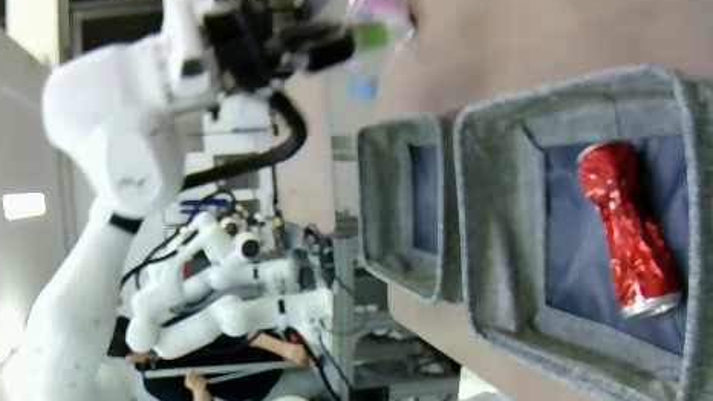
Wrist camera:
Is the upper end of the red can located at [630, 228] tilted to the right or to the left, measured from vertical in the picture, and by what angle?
left by 17°
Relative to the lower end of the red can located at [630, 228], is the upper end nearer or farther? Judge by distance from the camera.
farther
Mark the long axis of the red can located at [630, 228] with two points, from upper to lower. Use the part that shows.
[600, 142] and [653, 316]
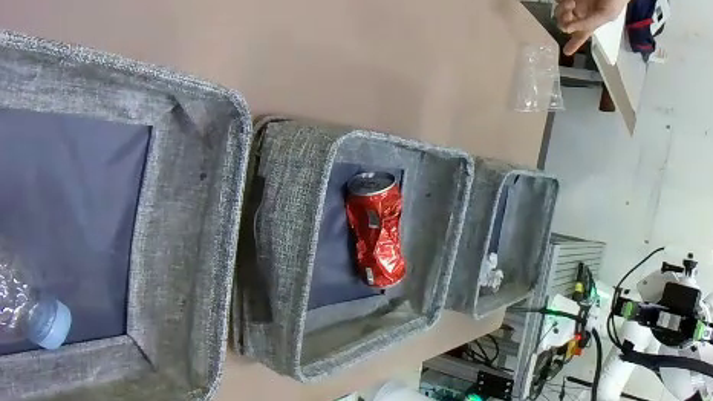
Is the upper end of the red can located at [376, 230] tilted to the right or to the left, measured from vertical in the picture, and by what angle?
left by 7°
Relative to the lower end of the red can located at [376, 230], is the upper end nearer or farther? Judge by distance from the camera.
nearer
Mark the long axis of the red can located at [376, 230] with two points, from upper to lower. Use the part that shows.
[369, 172] and [383, 287]
